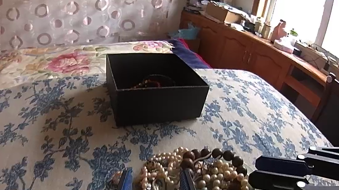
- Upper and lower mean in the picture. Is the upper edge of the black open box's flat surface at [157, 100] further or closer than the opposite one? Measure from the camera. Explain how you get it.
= Normal (right, down, forward): (0.35, 0.54, -0.76)
Result: Closer.
